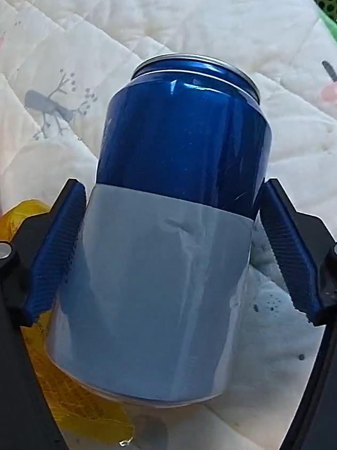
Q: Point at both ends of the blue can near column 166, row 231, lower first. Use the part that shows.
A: column 122, row 400 and column 206, row 57
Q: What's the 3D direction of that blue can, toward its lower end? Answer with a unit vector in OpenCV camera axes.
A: x=-0.23, y=0.97, z=-0.05
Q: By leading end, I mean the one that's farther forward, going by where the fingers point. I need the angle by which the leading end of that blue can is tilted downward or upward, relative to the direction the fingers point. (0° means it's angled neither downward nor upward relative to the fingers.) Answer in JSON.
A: {"direction": "up", "degrees": 50}
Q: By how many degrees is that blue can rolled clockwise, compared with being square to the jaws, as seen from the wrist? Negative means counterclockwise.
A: 17
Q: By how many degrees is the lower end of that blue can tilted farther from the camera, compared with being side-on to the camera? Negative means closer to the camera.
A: -2
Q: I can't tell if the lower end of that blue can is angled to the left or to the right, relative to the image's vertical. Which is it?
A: left
